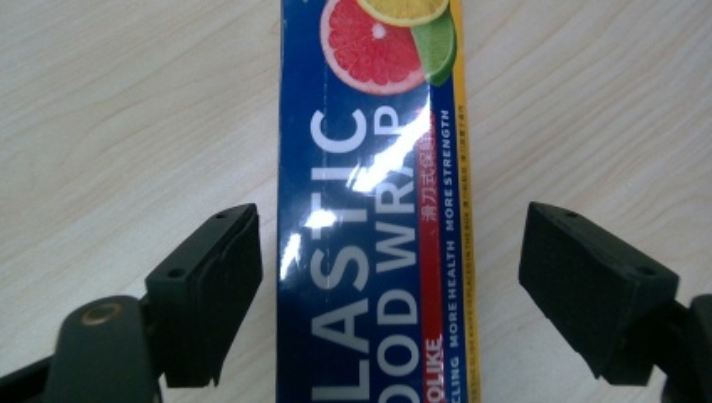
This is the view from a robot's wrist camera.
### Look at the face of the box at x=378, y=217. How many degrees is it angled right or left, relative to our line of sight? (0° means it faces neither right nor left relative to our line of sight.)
Right by 7 degrees

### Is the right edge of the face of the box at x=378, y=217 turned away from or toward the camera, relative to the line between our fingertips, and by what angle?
Away from the camera by 4 degrees

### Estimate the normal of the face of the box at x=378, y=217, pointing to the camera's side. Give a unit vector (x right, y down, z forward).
(0.06, -0.10, -0.99)

